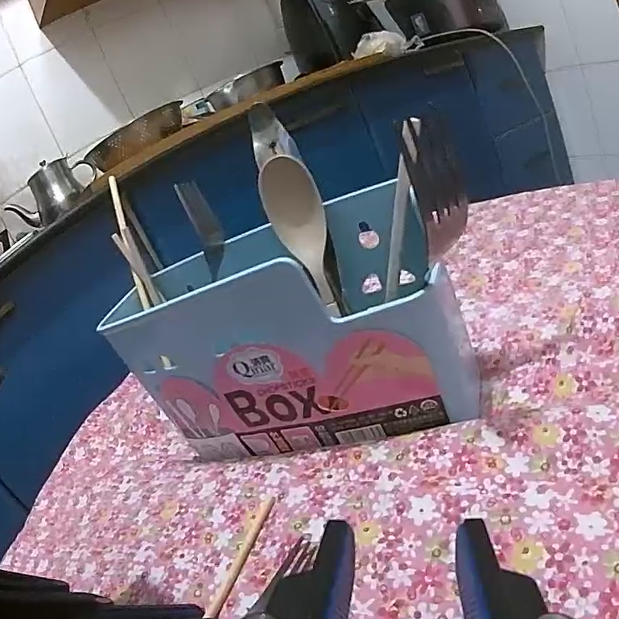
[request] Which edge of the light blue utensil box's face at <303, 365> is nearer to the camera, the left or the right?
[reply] Right.
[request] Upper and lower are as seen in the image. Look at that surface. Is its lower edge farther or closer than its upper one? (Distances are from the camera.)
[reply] Farther.
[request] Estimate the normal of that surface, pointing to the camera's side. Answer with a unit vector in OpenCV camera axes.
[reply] [-0.24, 0.53, -0.81]
